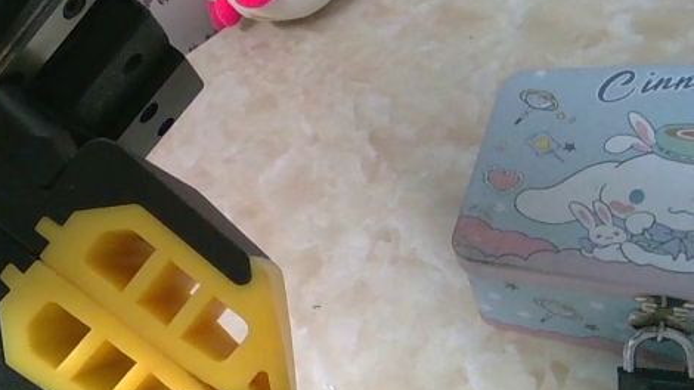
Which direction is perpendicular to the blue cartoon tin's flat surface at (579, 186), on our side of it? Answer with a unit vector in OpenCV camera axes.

[-0.30, -0.60, -0.75]

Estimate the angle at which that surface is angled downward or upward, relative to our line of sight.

up by 37°

